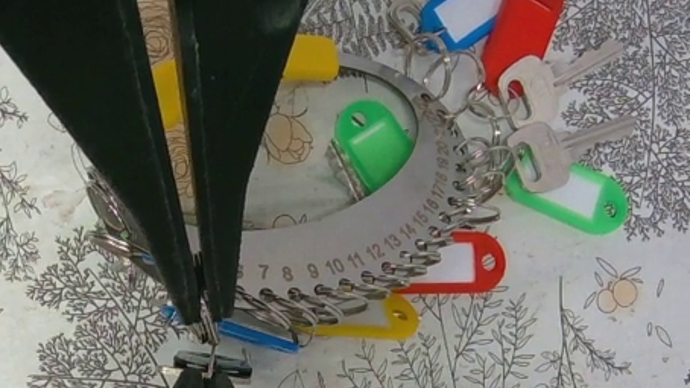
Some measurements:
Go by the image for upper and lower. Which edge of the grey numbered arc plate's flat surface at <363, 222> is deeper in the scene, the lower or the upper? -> the upper edge
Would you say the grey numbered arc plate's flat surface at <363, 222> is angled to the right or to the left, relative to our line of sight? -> to the right
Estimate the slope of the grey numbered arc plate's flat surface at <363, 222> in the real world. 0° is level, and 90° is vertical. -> 27°
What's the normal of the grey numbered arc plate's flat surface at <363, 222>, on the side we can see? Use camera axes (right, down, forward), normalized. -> (0.41, -0.57, -0.71)
